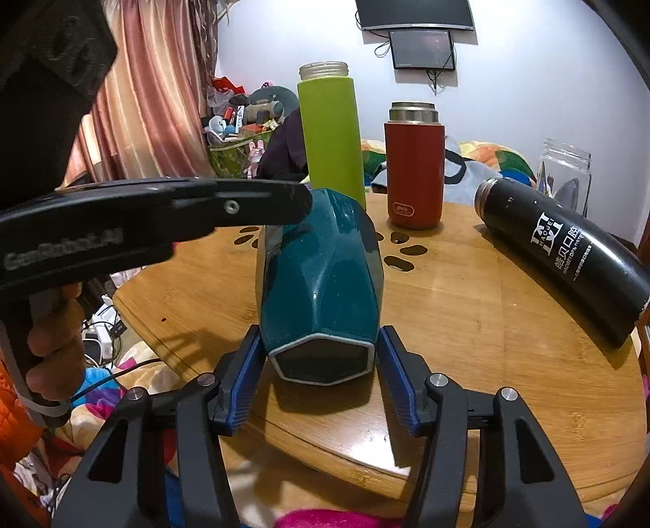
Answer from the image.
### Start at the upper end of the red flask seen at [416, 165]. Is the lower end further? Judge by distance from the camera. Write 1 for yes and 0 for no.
1

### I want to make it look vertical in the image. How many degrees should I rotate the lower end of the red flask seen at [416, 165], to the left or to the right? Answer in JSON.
{"turn": "left", "degrees": 1}

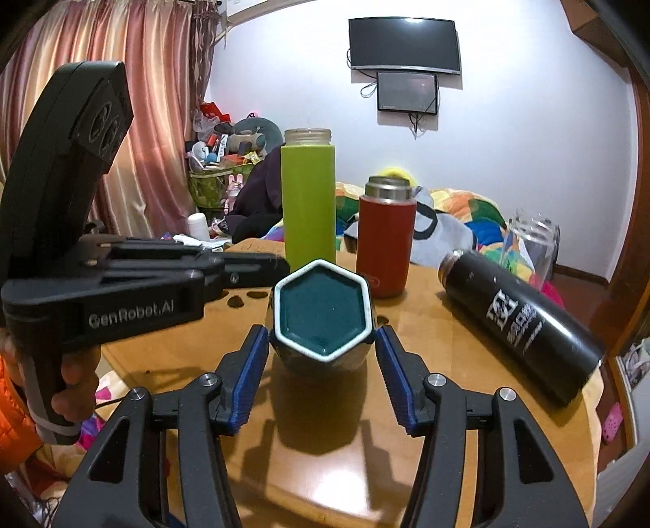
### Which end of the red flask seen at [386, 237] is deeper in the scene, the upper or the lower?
Lower.

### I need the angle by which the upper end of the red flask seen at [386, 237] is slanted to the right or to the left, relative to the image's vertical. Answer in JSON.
{"direction": "right", "degrees": 4}

